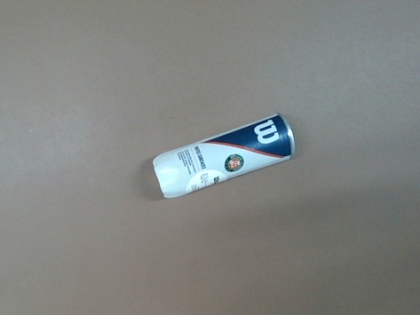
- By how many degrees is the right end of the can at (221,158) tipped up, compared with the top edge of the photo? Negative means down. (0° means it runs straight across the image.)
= 19
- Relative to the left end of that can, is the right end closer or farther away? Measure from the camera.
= farther away
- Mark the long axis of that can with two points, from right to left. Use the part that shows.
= (292,133) and (158,180)
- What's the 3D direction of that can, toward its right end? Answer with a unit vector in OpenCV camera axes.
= [0.94, -0.32, 0.13]
